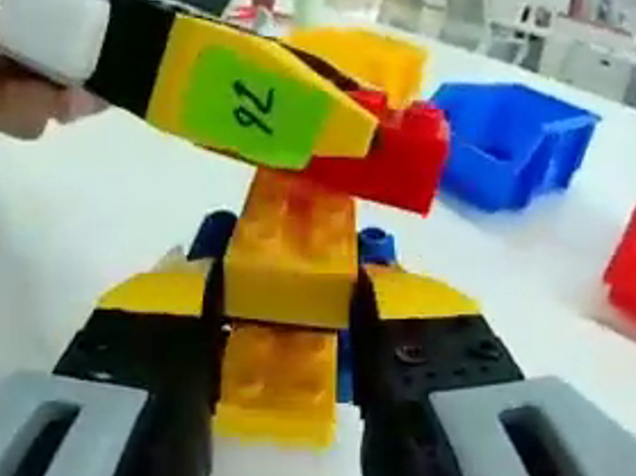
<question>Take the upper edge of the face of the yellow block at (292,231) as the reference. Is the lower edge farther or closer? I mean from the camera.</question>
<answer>closer</answer>
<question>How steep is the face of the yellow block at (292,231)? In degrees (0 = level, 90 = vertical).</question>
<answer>11°</answer>
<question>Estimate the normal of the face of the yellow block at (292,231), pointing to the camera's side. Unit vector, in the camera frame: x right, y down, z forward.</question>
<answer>(0.06, -0.76, -0.65)</answer>
